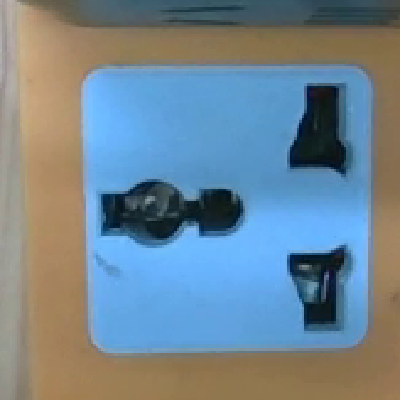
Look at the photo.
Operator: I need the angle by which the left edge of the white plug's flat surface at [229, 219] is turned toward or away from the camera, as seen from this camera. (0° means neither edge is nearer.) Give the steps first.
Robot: Normal (right, down, forward): (0.04, 0.20, -0.98)
Result: 4° toward the camera
